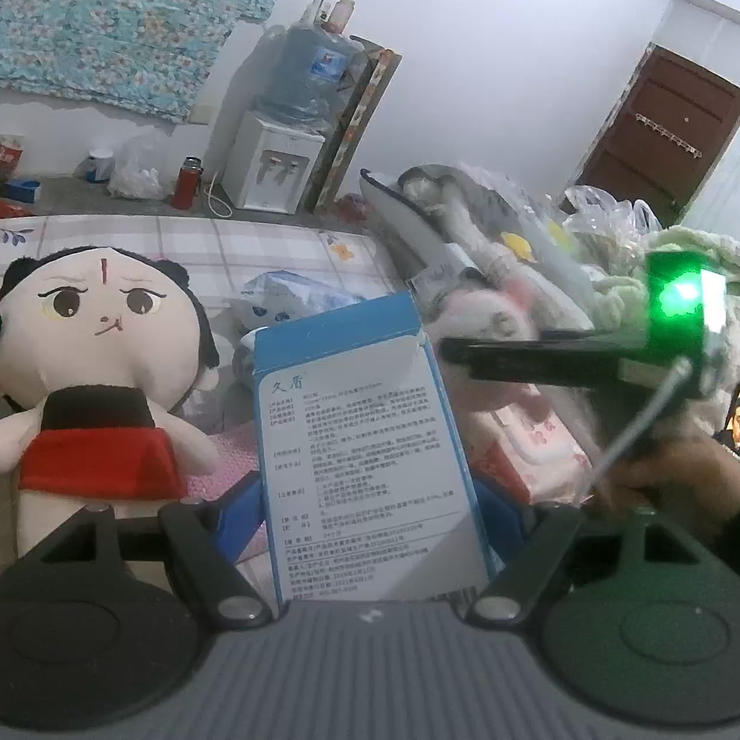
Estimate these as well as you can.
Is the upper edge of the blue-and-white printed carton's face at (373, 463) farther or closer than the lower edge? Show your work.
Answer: Normal (right, down, forward): [-0.16, -0.47, -0.87]
Result: Farther
